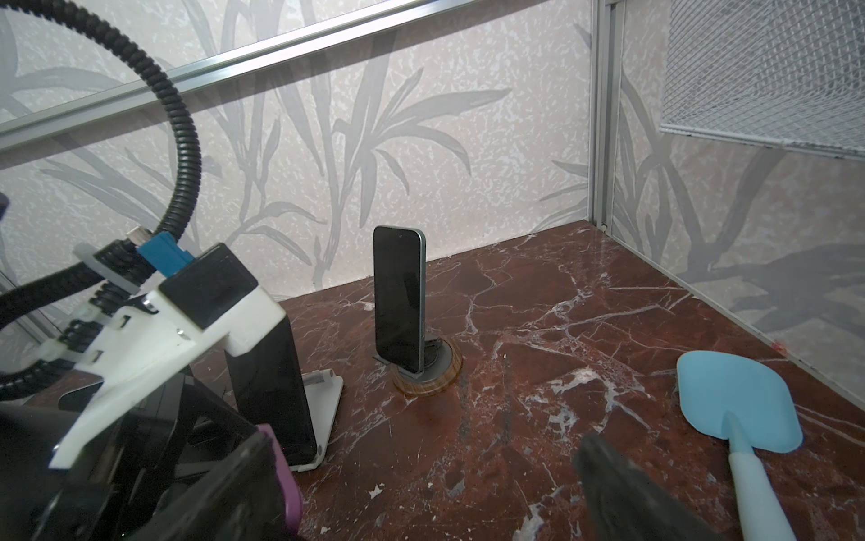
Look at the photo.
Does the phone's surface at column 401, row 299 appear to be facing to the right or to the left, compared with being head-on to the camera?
left
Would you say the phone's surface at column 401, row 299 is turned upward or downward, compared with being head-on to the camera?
down
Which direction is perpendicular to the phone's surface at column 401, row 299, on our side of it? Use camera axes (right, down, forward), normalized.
(-0.61, 0.17, -0.77)
